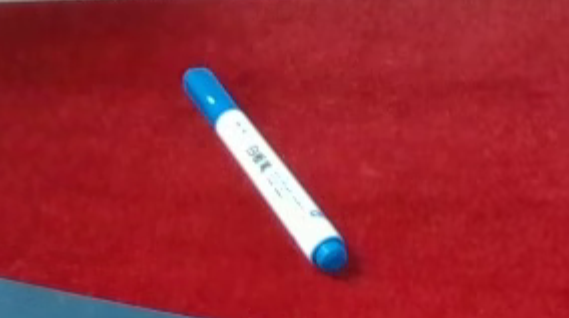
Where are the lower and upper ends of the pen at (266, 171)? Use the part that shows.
(340, 269) and (189, 69)
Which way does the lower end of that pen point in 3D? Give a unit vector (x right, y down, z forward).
x=0.43, y=0.54, z=-0.72
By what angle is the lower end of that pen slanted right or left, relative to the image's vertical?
Right by 37 degrees.
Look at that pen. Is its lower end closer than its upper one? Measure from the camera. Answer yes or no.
Yes.
